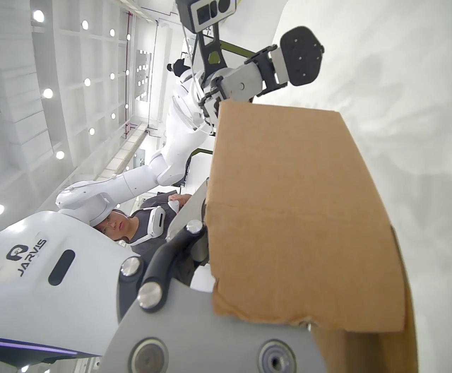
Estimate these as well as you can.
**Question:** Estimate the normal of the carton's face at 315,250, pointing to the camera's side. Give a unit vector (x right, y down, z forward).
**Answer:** [0.09, -0.47, -0.88]

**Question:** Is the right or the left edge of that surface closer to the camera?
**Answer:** Left

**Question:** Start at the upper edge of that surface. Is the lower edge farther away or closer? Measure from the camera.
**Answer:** Closer

